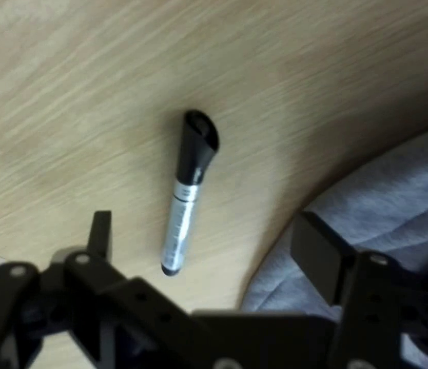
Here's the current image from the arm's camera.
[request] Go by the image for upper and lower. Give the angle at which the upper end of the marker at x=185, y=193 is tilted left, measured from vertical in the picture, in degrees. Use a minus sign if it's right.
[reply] -12
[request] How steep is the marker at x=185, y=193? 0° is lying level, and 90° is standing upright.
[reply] 3 deg.
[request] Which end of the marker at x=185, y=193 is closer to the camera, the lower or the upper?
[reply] Upper.
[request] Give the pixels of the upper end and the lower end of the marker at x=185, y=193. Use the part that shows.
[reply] x=203, y=111 and x=168, y=275
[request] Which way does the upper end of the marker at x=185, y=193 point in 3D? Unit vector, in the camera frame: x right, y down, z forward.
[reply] x=0.20, y=-0.70, z=-0.68
